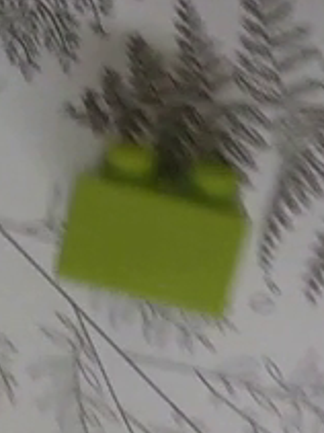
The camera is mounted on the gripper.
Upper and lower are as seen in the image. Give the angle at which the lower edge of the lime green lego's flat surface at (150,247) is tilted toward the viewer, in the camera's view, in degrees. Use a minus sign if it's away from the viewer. -13
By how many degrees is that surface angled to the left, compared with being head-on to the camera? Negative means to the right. 5
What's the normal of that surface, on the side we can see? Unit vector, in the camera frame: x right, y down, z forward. x=-0.07, y=0.18, z=-0.98
